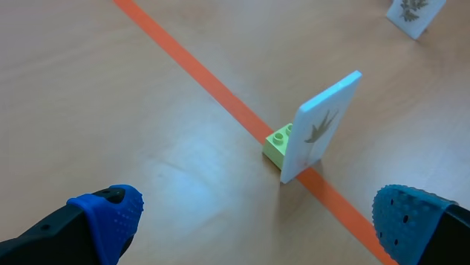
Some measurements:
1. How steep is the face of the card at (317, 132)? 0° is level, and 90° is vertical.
83°
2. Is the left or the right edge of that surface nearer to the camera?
left
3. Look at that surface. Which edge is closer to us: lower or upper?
upper
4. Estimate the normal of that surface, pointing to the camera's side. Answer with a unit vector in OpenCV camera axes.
x=0.62, y=0.59, z=-0.51
